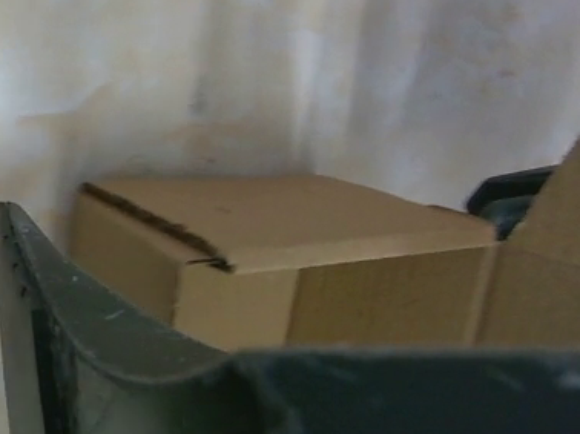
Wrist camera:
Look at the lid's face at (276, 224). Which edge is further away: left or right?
right
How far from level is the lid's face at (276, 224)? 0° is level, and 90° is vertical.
88 degrees
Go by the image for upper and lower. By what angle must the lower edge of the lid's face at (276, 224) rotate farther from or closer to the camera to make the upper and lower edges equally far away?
turn it farther from the camera by 73 degrees
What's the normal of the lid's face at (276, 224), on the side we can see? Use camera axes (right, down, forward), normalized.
x=0.20, y=-0.94, z=-0.27
